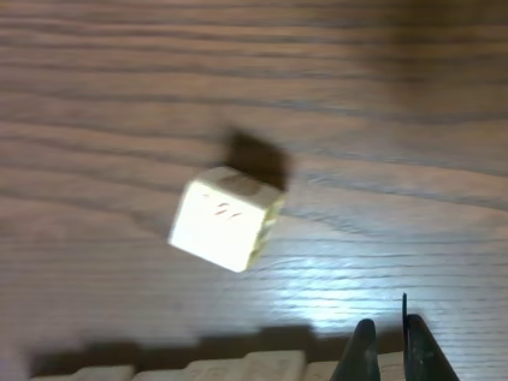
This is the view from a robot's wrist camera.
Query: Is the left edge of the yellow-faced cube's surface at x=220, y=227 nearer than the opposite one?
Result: no
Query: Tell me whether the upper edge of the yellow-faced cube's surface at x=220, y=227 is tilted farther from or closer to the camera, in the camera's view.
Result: closer
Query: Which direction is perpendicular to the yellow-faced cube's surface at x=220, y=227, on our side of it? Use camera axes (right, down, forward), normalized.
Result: [-0.33, 0.21, -0.92]
